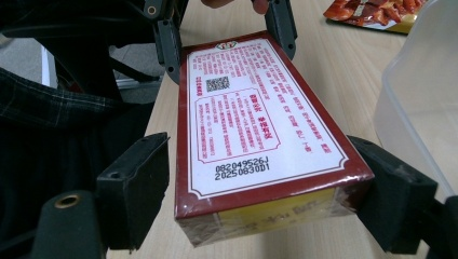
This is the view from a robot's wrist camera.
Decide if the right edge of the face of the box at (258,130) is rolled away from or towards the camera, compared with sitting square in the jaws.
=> towards
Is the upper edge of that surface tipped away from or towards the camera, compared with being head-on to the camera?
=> away
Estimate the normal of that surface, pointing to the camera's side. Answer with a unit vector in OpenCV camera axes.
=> [-0.15, -0.71, -0.69]
